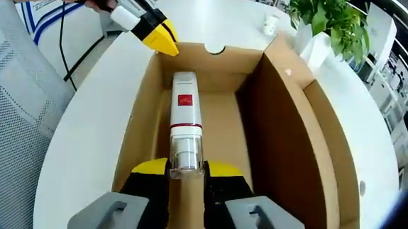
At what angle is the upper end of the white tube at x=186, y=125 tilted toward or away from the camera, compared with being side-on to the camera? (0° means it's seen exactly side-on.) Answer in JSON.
{"direction": "away", "degrees": 35}
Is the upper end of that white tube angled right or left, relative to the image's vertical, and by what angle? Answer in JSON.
{"direction": "left", "degrees": 2}
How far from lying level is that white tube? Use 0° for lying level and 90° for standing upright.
2°
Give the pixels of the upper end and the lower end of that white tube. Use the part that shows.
x=184, y=72 and x=188, y=178
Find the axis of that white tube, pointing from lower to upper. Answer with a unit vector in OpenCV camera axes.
[-0.10, -0.82, 0.56]
